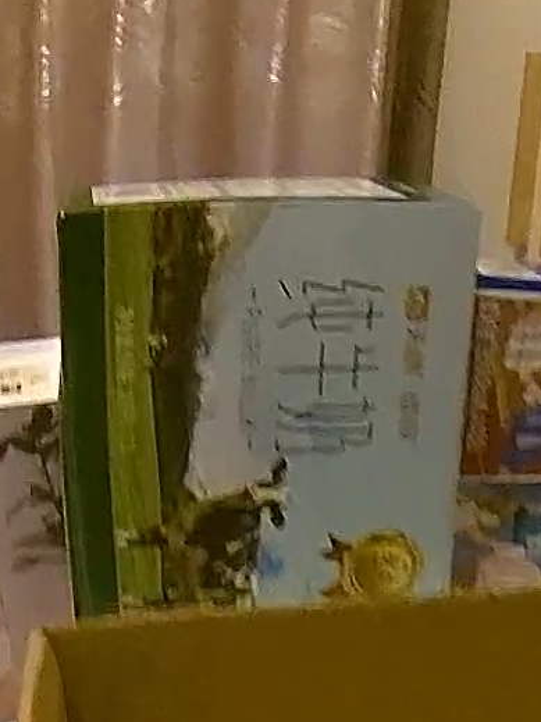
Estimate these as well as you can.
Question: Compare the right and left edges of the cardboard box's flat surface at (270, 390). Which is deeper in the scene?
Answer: right

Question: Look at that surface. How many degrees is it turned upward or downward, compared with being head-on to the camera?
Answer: 17° down

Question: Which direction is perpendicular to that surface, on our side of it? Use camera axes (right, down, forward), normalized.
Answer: x=0.18, y=0.26, z=-0.95

